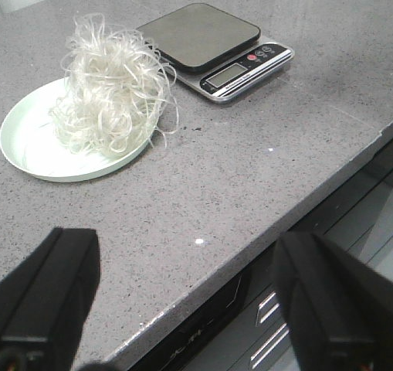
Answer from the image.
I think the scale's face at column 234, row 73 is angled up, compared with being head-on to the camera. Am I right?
yes
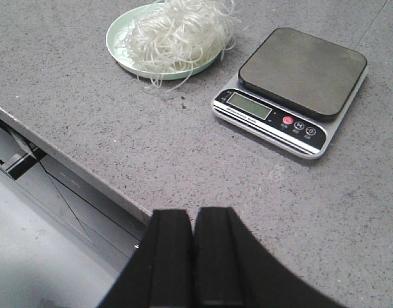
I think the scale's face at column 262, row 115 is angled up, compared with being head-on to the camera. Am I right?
yes
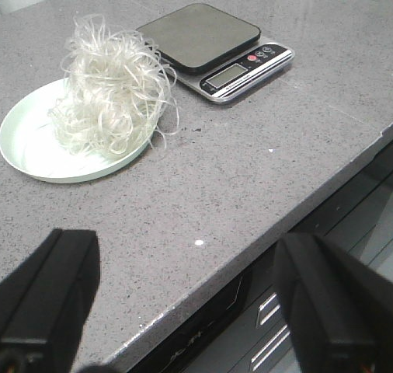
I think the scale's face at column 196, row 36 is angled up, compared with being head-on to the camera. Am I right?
yes
